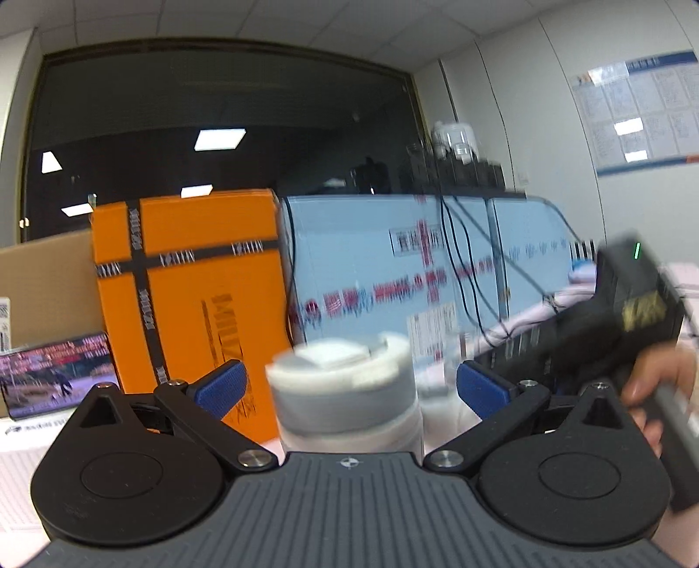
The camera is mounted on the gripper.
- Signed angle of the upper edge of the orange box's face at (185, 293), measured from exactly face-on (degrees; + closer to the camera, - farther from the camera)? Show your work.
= Normal (right, down, forward): (0.63, 0.01, -0.78)
Result: 2
